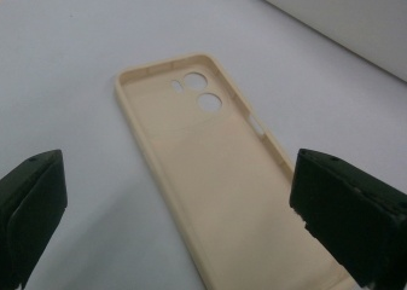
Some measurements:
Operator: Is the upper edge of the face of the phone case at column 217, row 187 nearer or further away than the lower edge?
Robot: Further away
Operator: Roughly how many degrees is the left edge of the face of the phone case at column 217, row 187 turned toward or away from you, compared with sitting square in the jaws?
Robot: 7 degrees toward me
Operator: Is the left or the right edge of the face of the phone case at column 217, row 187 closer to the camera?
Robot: The left edge
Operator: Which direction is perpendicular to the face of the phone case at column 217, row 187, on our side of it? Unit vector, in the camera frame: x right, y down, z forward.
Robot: x=0.29, y=-0.49, z=-0.82
